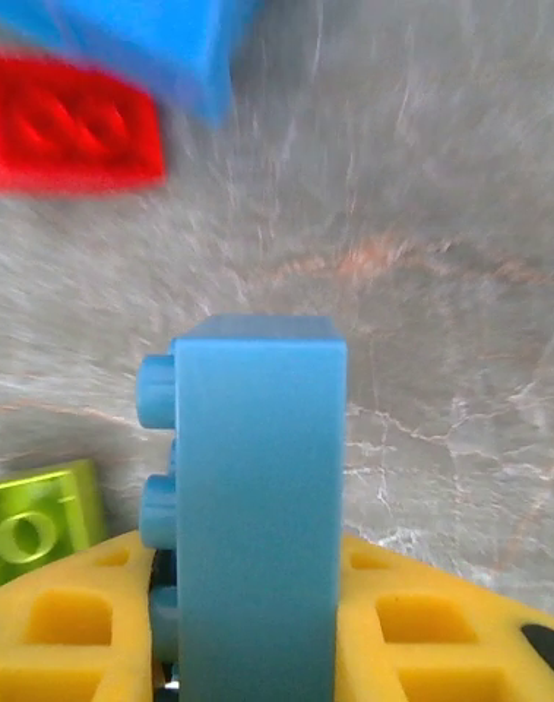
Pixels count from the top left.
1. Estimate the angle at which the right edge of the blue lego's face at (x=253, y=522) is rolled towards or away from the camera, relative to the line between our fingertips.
Towards the camera by 4 degrees.
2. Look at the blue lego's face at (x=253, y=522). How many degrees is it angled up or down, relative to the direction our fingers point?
Up by 19 degrees.
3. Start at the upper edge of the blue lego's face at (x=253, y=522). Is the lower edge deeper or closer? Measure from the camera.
Deeper.
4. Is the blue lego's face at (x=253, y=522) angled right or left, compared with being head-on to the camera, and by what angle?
Left by 3 degrees.
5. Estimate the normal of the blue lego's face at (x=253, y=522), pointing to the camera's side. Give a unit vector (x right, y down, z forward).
x=-0.01, y=0.12, z=-0.99
